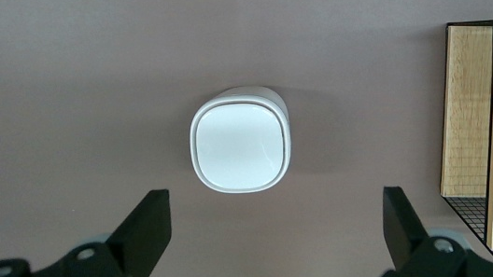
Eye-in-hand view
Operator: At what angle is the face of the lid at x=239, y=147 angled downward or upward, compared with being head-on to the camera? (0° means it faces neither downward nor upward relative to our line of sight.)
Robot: 17 degrees down
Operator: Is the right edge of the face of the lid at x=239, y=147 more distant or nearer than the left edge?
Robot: nearer
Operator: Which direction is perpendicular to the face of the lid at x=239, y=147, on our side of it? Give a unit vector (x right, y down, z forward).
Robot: [-0.13, 0.27, -0.95]
